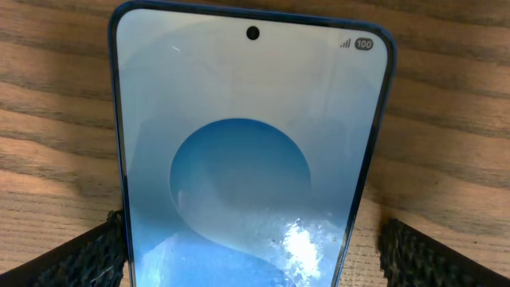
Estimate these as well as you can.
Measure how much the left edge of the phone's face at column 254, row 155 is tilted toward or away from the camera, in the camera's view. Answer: 1° away
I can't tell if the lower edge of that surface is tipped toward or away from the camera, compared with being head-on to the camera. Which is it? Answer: away
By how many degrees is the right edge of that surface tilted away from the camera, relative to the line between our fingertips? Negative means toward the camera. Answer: 0
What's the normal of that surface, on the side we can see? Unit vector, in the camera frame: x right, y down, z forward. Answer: [-0.02, 0.32, -0.95]
